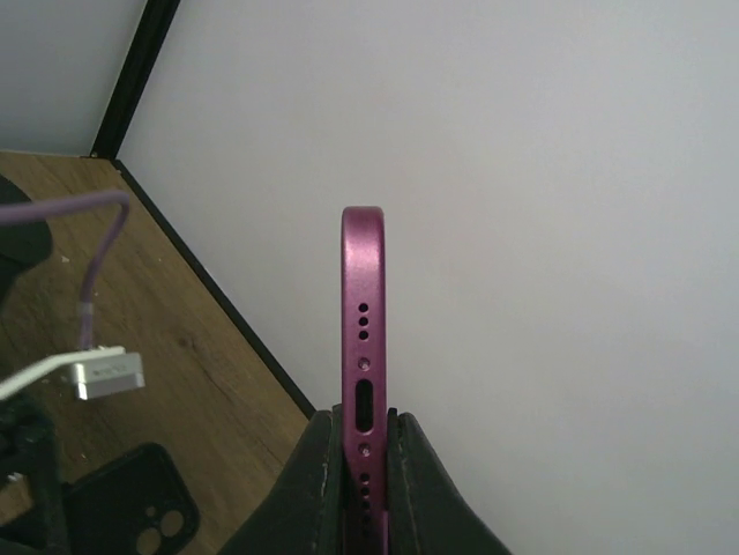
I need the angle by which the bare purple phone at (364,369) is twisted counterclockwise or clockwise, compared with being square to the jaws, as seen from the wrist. 1° counterclockwise
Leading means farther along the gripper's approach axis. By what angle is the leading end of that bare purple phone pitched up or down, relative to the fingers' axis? 61° up
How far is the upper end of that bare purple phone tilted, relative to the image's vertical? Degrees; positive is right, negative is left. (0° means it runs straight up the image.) 0
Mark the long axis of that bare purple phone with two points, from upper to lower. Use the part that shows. (362,207) and (365,554)
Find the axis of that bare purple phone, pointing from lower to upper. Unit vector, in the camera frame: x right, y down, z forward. x=-0.01, y=-1.00, z=0.06
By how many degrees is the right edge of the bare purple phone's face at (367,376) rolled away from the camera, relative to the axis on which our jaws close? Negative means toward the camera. 5
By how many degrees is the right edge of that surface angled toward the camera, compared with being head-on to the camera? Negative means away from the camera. -5
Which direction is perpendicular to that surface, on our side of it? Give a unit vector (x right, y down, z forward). x=0.08, y=-0.07, z=-0.99
